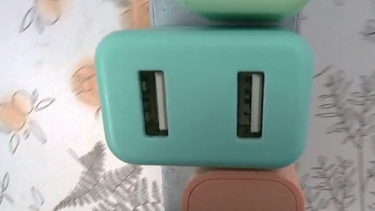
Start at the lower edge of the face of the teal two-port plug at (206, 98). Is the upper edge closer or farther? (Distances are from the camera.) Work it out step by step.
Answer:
Normal (right, down, forward): [-0.22, 0.20, -0.95]
Result: Closer
